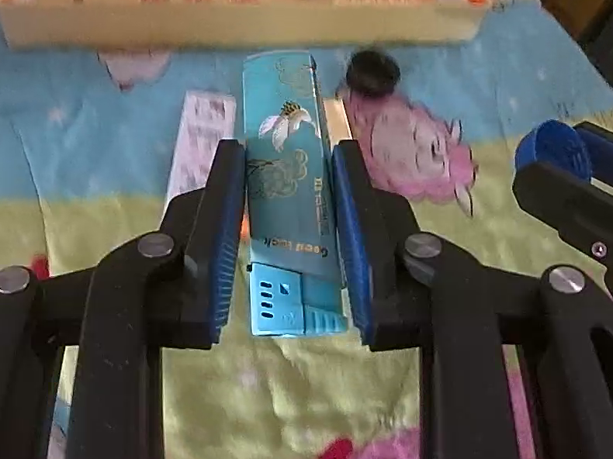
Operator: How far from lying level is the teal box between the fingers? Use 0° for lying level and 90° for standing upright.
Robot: 10 degrees
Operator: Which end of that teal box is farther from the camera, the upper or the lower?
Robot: upper
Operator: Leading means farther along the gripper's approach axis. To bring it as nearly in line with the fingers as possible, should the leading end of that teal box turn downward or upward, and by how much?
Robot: turn it 38 degrees down
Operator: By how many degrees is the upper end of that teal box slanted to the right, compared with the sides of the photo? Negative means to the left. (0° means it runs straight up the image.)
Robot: -5
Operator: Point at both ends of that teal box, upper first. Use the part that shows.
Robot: column 278, row 51 and column 302, row 336
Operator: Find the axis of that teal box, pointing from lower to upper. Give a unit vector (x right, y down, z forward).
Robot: [-0.09, -0.97, 0.22]
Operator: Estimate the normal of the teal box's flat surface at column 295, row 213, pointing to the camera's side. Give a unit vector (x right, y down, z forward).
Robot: [0.07, -0.23, -0.97]
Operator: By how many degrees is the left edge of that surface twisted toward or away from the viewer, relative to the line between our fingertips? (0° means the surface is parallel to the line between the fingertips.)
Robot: 1 degree toward
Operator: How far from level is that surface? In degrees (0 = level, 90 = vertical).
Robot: 14 degrees
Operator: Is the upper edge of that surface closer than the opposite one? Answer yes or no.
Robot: no
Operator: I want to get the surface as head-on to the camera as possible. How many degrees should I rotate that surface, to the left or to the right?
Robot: turn it 3 degrees left
